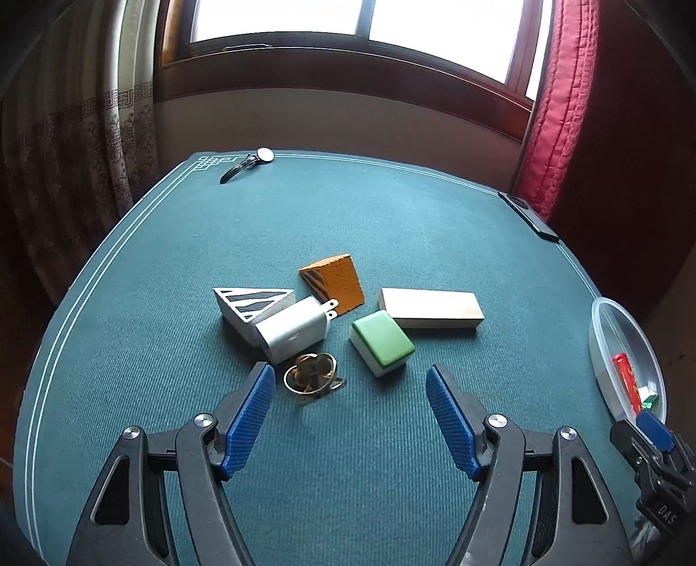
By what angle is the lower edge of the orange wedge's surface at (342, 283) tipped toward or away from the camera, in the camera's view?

3 deg toward

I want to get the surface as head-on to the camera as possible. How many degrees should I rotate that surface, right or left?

turn it 30 deg left

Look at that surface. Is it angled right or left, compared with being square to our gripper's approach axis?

right

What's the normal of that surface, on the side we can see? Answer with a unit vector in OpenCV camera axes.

(0.52, -0.05, -0.85)

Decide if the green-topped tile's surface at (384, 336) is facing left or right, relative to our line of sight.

right

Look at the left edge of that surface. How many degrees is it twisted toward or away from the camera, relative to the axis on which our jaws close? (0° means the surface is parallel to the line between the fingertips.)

8 deg toward

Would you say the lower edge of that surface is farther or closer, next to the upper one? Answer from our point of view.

closer

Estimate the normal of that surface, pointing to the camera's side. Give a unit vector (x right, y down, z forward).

(0.15, -0.67, -0.73)

